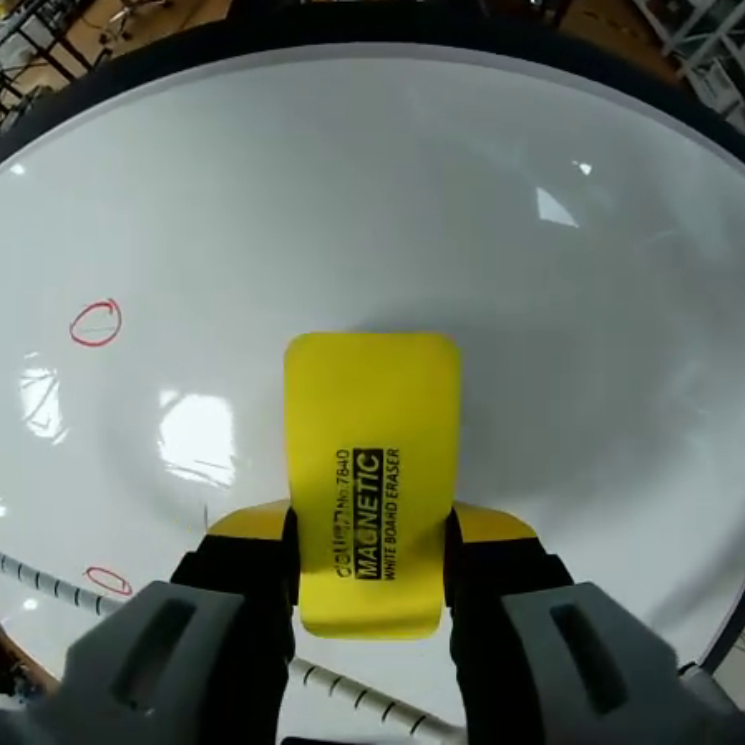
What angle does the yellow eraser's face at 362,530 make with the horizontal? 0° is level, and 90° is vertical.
3 degrees
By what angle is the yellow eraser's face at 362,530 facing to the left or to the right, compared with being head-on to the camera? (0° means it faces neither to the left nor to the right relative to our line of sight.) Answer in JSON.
{"direction": "left", "degrees": 2}
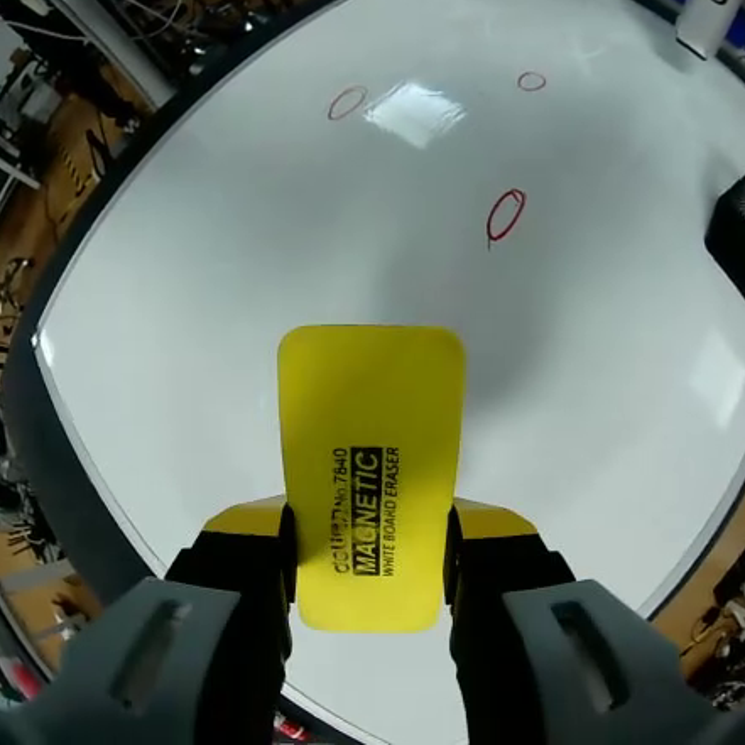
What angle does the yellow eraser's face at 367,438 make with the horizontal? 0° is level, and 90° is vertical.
14 degrees
